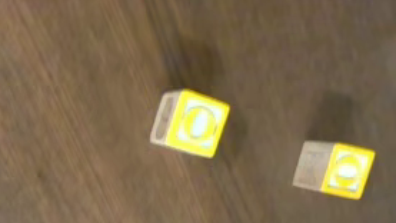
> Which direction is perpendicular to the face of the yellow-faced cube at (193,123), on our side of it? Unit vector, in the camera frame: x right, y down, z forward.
(0.39, 0.01, -0.92)
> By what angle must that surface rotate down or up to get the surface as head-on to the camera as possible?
Turn it 2° up.
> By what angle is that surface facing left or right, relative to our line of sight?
22° right.
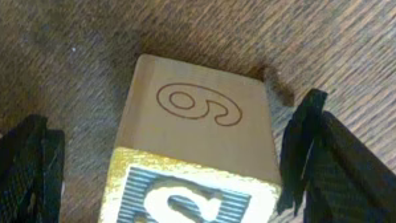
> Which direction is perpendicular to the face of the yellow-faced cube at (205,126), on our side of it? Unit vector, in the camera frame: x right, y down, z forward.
(0.25, -0.72, -0.65)
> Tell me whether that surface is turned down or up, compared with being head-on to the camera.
Up.
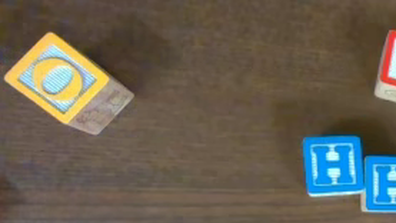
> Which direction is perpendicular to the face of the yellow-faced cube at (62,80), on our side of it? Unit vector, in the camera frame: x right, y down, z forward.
(-0.23, -0.20, -0.95)
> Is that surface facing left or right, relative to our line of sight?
Left.
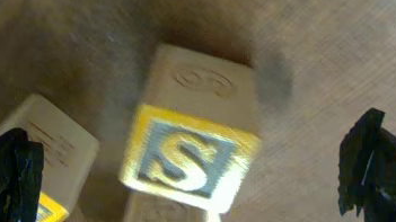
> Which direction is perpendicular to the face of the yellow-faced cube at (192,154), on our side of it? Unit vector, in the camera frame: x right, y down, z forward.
(-0.10, 0.60, -0.80)
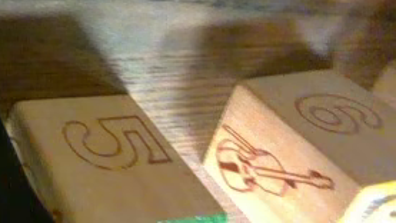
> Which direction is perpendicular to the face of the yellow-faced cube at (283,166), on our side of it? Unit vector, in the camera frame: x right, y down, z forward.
(-0.78, 0.13, -0.62)
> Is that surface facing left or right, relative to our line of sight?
Left.
